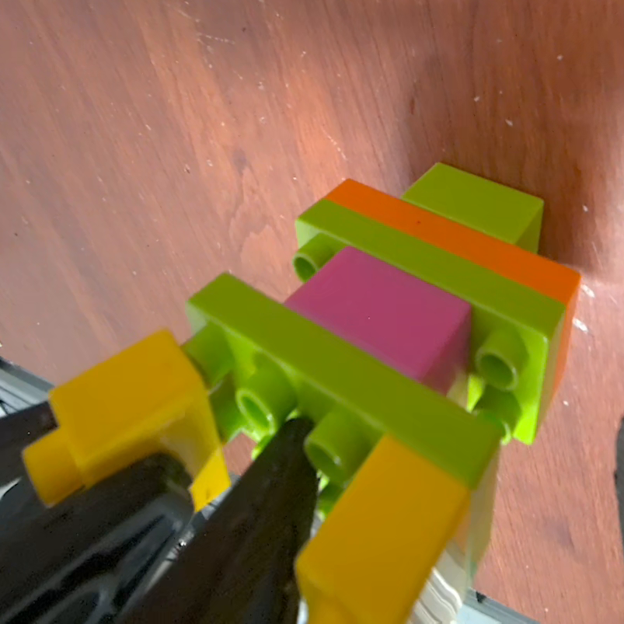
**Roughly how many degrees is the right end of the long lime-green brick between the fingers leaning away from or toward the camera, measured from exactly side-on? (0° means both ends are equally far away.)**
29° toward the camera

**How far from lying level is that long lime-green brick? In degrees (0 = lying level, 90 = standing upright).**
0°

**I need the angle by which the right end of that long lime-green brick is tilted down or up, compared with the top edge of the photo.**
29° down

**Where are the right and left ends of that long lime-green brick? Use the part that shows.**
x=493, y=461 and x=193, y=295

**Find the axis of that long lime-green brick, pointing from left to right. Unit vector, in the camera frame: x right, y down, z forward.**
(0.75, 0.38, -0.54)

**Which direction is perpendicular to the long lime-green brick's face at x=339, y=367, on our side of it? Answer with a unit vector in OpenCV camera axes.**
(-0.20, -0.63, -0.75)

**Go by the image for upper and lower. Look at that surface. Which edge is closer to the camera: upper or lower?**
the lower edge

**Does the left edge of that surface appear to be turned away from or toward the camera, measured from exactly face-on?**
away from the camera

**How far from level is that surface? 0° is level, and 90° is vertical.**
84°

